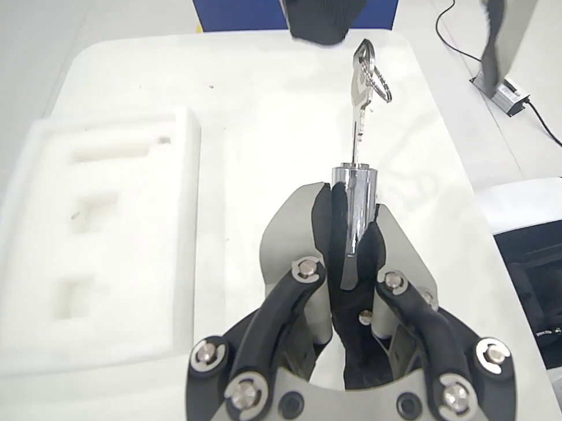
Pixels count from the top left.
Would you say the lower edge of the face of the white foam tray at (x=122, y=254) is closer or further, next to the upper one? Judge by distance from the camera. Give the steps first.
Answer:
Normal (right, down, forward): [-0.19, -0.45, -0.88]
Result: closer
